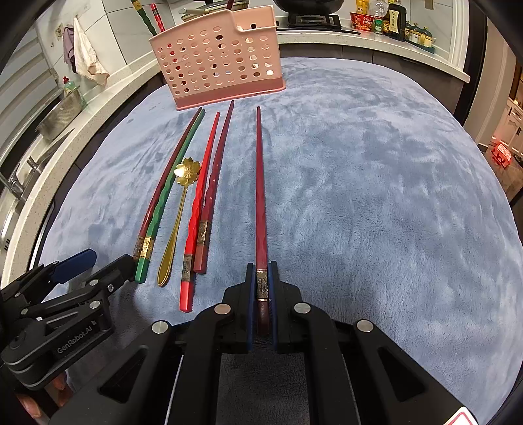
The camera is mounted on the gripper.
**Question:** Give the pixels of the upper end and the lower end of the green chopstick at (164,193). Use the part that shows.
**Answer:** (204,109) and (139,282)

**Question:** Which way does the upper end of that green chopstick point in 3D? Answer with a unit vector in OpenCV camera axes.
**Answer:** x=0.05, y=-0.84, z=0.54

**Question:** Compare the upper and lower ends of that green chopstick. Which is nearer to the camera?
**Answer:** lower

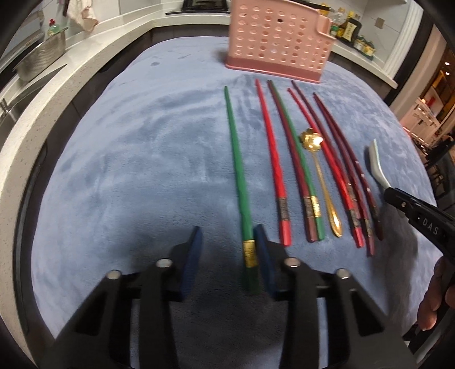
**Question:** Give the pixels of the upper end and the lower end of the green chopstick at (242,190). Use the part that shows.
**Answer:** (226,86) and (254,293)

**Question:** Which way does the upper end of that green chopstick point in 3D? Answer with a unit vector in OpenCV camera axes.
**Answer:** x=-0.09, y=-0.88, z=0.47

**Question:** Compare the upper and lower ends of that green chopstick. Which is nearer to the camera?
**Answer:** lower

